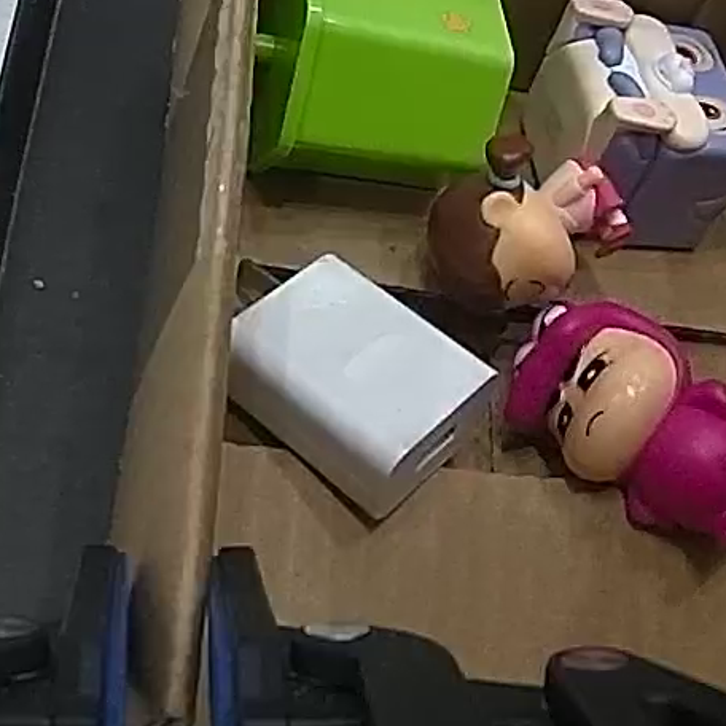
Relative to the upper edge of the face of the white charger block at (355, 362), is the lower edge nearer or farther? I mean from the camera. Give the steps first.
Normal (right, down, forward): [0.14, -0.57, -0.81]
Result: Nearer.
